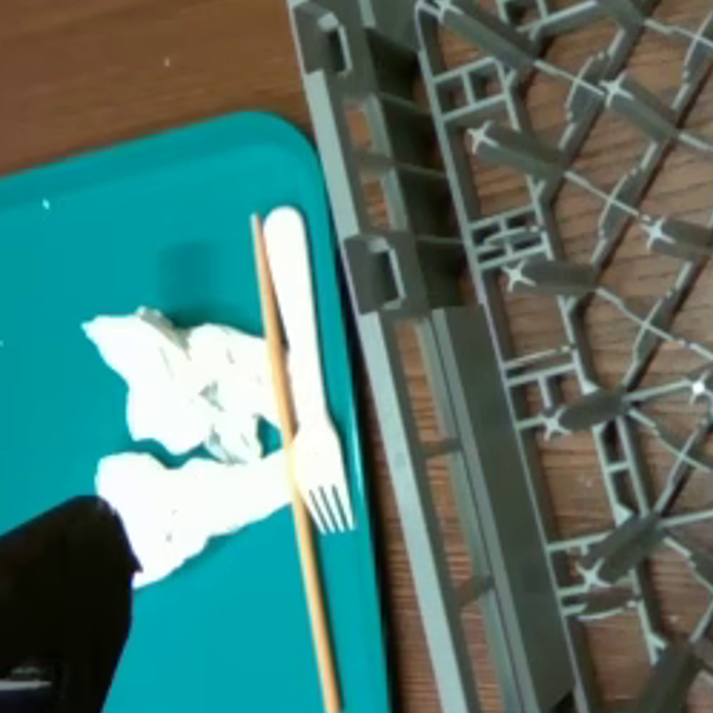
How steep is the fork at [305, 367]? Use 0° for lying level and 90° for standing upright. 0°
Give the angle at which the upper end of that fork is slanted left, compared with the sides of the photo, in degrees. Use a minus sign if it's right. 8
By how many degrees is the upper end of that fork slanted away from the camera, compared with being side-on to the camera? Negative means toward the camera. 4
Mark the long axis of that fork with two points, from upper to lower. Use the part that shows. [282, 207] and [328, 533]
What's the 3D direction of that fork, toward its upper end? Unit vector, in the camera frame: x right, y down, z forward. (-0.16, -0.98, 0.07)
